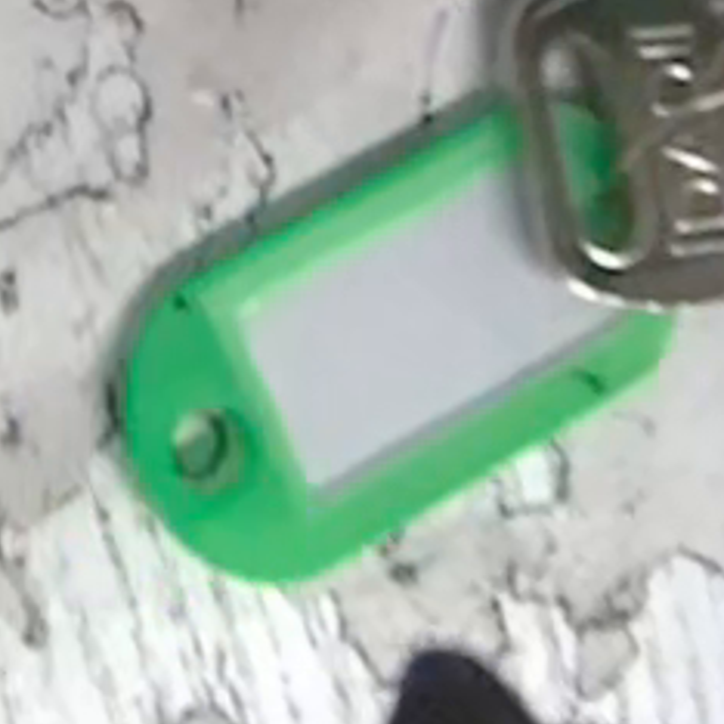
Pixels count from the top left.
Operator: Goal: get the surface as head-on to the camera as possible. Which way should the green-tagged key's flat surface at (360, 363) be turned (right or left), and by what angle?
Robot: Turn it left by 30 degrees
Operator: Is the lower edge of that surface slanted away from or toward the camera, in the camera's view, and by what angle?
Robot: Away by 14 degrees
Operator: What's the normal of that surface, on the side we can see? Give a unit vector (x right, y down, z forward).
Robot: x=0.49, y=0.22, z=-0.85
